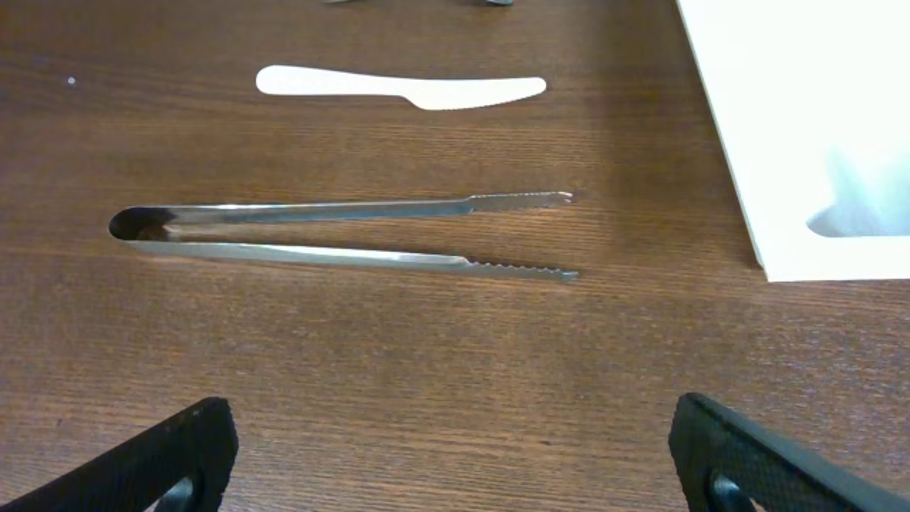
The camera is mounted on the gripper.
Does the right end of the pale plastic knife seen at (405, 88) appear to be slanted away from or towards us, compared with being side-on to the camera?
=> Towards
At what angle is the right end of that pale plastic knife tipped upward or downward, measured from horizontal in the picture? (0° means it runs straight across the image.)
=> 4° down
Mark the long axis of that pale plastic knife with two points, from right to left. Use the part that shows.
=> (544, 100) and (256, 77)
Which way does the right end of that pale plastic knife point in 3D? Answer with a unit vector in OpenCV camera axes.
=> x=0.97, y=0.14, z=-0.19
